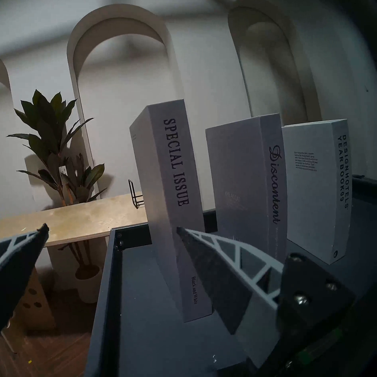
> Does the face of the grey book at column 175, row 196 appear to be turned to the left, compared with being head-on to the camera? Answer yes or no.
No.
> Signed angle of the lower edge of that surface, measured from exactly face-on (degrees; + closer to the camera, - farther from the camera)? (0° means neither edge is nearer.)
-12
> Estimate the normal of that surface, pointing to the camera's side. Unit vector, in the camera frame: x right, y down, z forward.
[0.40, 0.16, -0.90]
